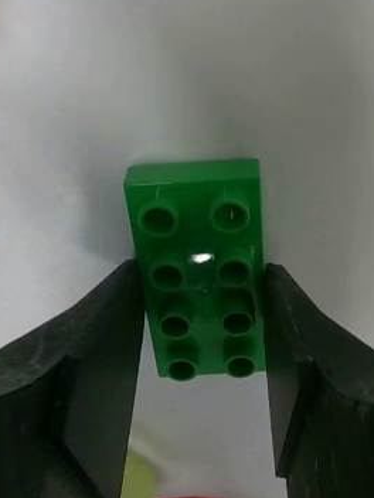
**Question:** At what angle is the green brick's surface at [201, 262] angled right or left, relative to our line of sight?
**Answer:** 0 degrees

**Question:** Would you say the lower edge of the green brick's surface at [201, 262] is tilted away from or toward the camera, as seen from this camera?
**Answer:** away from the camera

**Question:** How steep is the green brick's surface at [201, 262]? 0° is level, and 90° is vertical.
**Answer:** 3 degrees

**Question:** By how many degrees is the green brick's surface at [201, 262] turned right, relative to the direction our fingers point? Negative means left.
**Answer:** 3

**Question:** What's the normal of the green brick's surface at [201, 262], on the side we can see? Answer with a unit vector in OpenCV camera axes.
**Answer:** x=-0.02, y=0.58, z=-0.82

